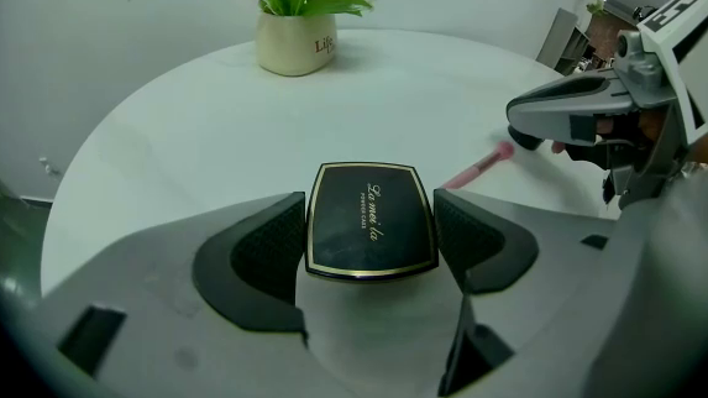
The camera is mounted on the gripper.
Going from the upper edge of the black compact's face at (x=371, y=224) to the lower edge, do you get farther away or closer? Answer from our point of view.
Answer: closer
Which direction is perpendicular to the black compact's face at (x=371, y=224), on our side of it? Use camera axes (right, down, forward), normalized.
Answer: (0.03, -0.29, -0.96)
